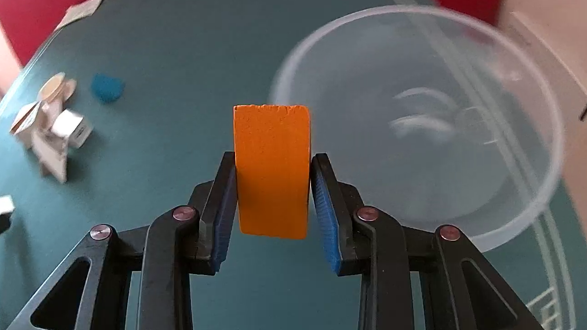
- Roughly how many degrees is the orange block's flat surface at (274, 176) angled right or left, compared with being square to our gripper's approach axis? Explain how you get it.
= Normal (right, down, forward): x=-0.06, y=0.40, z=-0.91
Fingers: x=-0.07, y=-0.51, z=0.86
Result: left by 8 degrees
